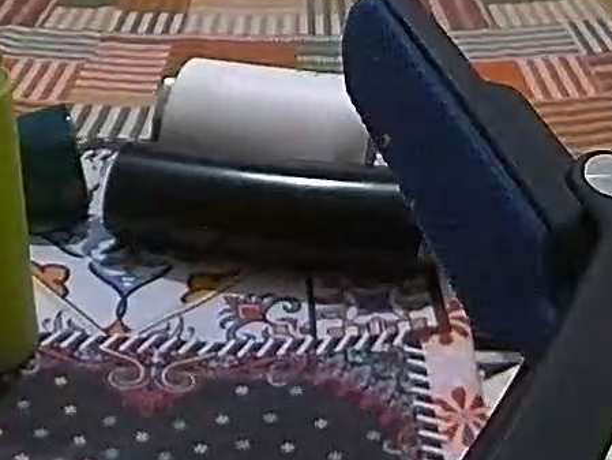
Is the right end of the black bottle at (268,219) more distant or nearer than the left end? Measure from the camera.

Nearer.

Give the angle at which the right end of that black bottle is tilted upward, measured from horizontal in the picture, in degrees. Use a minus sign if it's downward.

-6

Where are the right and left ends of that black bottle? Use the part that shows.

(436,231) and (100,194)

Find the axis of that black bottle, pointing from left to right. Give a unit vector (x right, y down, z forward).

(0.98, 0.14, -0.11)

